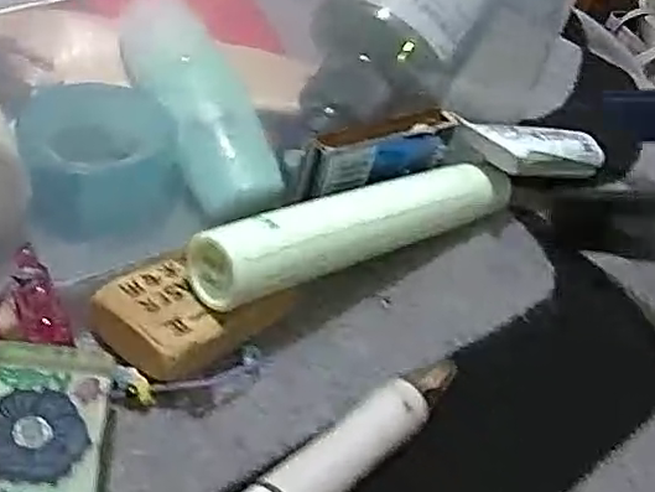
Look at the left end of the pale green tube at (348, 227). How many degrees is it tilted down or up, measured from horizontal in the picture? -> 19° down.
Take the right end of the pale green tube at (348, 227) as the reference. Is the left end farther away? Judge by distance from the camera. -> No.
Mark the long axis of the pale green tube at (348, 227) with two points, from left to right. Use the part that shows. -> (190, 283) and (505, 174)
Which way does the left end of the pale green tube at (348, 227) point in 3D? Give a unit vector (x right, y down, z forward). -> (-0.65, 0.24, -0.72)
